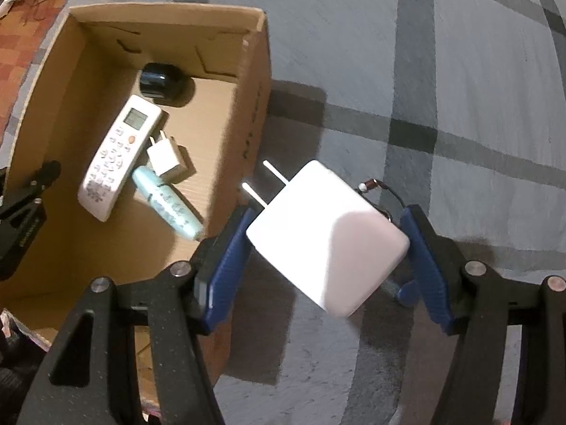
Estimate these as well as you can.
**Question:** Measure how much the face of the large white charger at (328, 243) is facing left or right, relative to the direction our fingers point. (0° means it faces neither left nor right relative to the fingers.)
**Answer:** left by 2°

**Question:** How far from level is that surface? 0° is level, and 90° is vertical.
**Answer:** 9°

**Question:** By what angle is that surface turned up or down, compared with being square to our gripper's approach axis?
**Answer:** up by 33°

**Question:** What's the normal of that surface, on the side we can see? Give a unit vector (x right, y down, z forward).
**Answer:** [-0.18, -0.04, -0.98]

